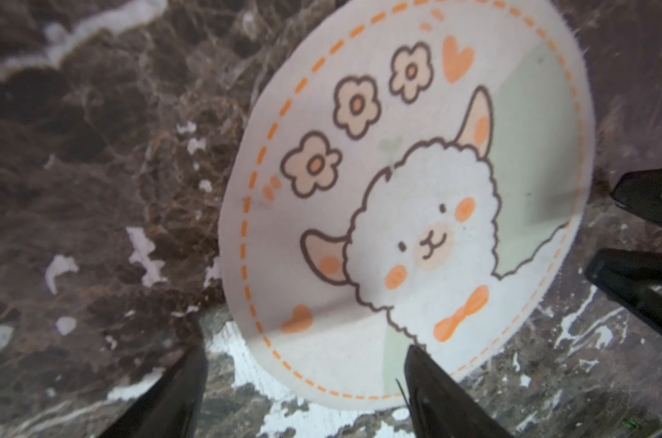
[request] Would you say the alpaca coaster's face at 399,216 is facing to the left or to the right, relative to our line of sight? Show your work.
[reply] Normal (right, down, forward): [0.34, 0.30, -0.89]
Result: right
